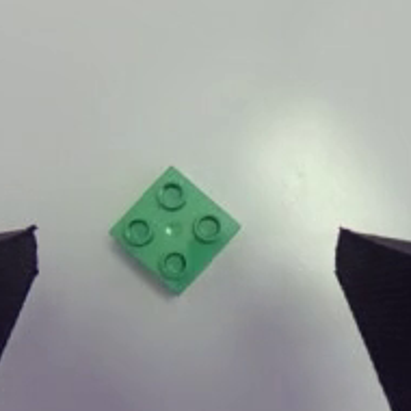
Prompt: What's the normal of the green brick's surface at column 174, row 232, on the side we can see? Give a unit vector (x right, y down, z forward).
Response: x=0.07, y=-0.11, z=-0.99

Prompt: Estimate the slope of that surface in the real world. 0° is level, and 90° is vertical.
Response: 5 deg.

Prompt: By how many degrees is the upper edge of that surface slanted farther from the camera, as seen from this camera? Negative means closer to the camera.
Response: 3

